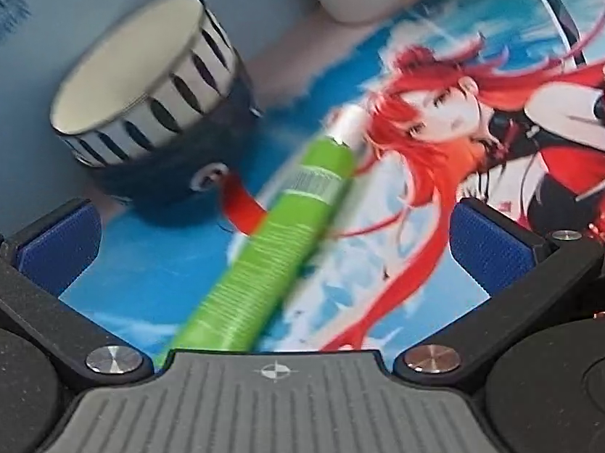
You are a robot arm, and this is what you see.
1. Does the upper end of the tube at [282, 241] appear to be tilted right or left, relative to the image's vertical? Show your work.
Ends: upper [362, 107]; lower [198, 371]
Result: right
